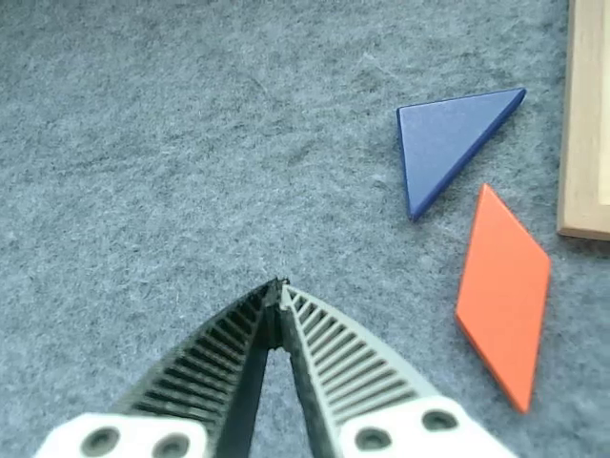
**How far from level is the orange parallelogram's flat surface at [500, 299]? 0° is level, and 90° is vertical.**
0°

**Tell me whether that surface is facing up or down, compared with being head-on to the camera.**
up

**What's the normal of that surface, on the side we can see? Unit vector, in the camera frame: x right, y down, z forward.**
(-0.26, -0.32, -0.91)

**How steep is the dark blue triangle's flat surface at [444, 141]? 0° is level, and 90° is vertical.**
4°

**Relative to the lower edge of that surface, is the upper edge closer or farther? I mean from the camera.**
farther

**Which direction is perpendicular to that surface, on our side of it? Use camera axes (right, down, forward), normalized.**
(-0.22, -0.27, -0.94)

